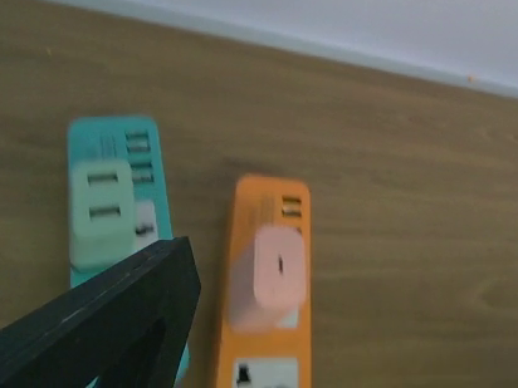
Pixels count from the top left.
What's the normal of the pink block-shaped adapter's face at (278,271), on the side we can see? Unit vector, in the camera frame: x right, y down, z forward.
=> [0.30, -0.41, -0.86]
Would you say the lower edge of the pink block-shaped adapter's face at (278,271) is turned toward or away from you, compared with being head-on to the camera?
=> Toward me.
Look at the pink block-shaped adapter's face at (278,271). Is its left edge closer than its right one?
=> Yes.
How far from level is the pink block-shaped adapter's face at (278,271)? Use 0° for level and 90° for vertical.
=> 6 degrees.
